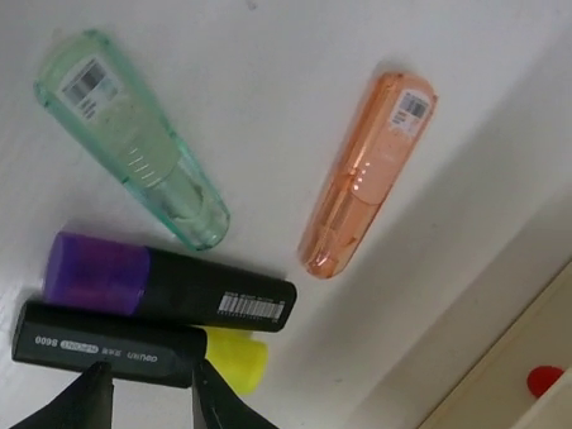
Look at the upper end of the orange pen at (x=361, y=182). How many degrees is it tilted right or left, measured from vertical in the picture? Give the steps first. Ends: upper (x=419, y=77); lower (x=310, y=274)
Result: right by 29 degrees
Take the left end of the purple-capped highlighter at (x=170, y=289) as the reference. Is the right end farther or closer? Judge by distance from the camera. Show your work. Ends: right (x=293, y=312); left (x=47, y=265)
Axis, left to right (right, down, forward): (0.76, 0.25, 0.60)
Result: farther
